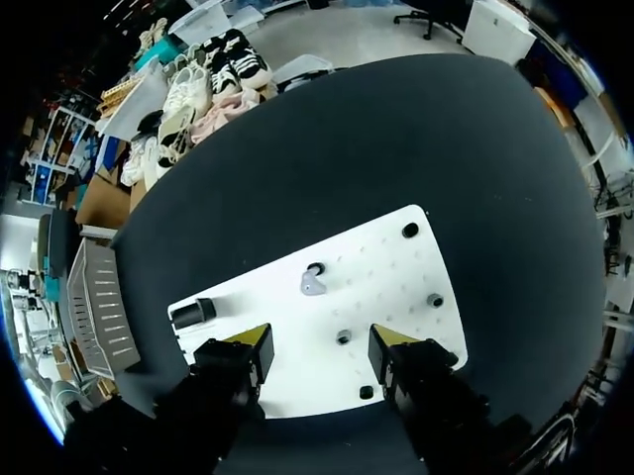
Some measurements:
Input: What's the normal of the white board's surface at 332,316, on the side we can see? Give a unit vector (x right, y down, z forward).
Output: (-0.20, -0.11, -0.97)
